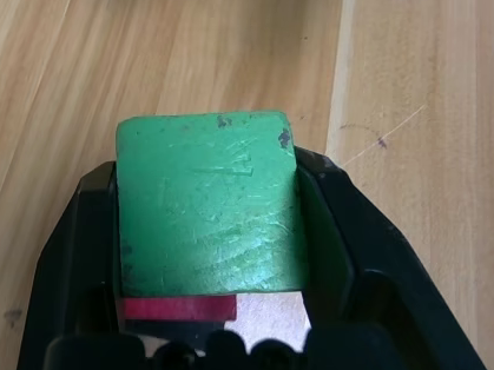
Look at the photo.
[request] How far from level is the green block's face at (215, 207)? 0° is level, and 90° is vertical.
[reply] 6 degrees
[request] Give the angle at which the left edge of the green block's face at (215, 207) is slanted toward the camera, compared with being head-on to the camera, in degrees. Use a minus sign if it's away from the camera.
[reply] 5
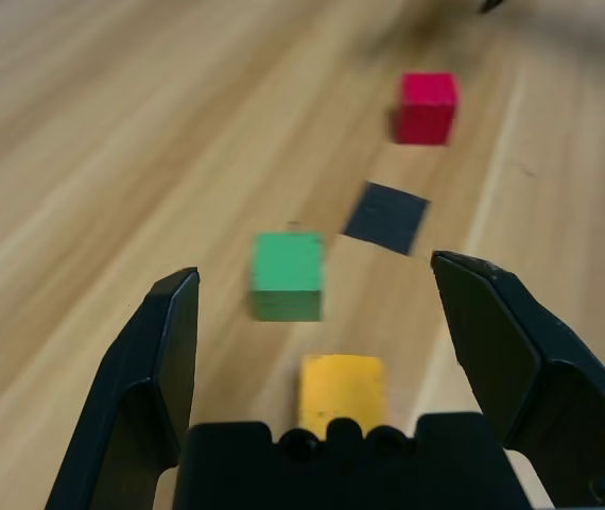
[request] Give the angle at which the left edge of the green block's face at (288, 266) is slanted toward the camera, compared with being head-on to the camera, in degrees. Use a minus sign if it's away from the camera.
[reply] -2
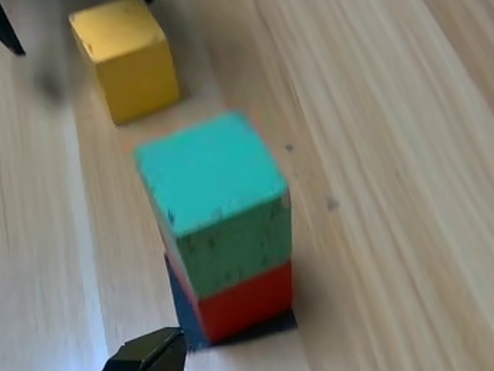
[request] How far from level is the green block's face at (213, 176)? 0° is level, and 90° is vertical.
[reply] 1 degree
